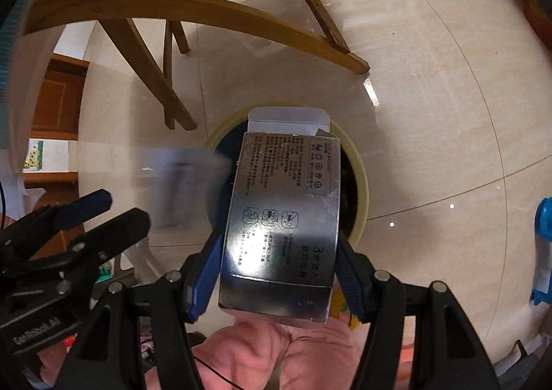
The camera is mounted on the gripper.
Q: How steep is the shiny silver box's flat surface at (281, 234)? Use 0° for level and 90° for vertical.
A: 28°.
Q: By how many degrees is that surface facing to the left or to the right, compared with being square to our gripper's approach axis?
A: Left by 6°.
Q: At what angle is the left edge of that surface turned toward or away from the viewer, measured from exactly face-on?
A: Away by 4°.
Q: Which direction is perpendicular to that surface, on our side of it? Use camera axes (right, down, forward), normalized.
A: x=-0.09, y=-0.28, z=-0.95
